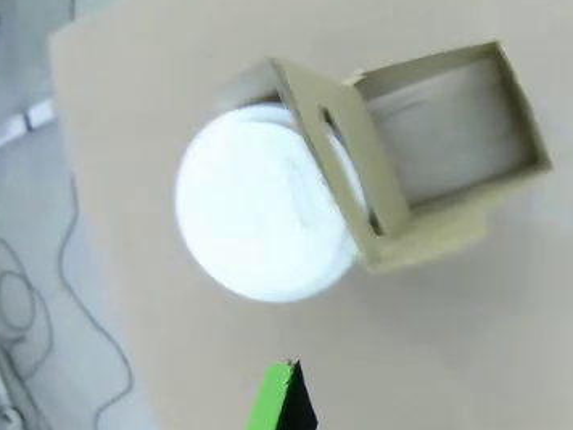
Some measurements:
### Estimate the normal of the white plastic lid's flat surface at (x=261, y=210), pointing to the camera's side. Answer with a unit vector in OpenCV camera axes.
x=-0.24, y=0.24, z=-0.94

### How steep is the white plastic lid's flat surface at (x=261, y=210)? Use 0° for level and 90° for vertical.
10°

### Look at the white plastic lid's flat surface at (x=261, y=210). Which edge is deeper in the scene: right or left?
The left edge

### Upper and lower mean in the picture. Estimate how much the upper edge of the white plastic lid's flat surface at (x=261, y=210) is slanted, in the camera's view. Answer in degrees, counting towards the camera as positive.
14

